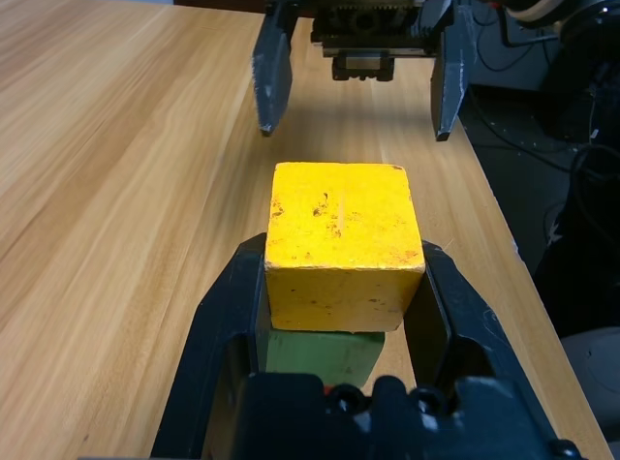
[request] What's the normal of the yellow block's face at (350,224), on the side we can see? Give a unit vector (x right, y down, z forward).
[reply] [0.02, -0.63, -0.77]
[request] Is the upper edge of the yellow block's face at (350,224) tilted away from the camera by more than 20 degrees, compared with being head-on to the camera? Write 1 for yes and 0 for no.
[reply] 1
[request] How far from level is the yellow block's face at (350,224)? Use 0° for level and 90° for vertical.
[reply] 7 degrees
